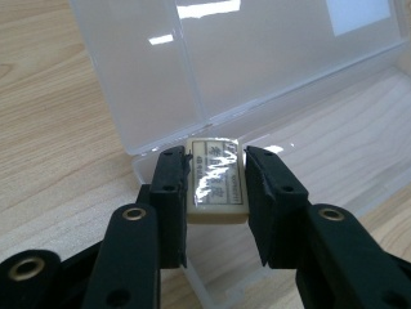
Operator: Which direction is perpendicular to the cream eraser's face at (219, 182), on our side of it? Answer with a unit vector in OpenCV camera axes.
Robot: (0.11, -0.58, -0.81)
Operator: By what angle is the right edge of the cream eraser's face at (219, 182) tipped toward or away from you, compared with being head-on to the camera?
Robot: 10° away
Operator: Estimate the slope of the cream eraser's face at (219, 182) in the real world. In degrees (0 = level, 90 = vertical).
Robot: 2°
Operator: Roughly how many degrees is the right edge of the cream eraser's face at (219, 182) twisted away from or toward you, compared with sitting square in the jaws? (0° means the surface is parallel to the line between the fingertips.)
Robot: 4° away
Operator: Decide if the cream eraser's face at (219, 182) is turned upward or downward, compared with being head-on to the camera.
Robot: up
